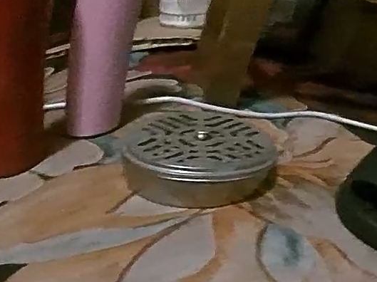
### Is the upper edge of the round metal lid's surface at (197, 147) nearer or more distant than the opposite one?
More distant.

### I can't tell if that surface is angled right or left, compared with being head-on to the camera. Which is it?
Right.

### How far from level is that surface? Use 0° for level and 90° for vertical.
1°.

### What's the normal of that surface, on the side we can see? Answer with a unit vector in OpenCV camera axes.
[0.11, -0.89, -0.44]

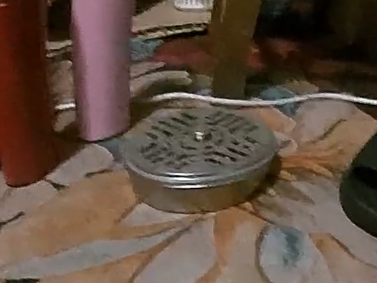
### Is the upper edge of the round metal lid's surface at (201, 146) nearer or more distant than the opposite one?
More distant.

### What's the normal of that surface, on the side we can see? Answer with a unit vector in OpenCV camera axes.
[-0.02, -0.87, -0.48]

